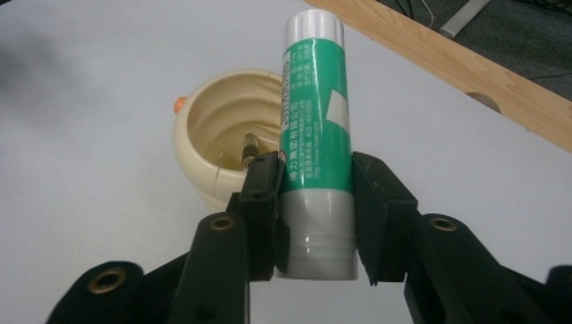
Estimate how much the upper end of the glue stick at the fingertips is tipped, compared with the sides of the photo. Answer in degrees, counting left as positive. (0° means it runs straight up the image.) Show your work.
Ends: upper [313, 9]; lower [320, 279]
Result: 2
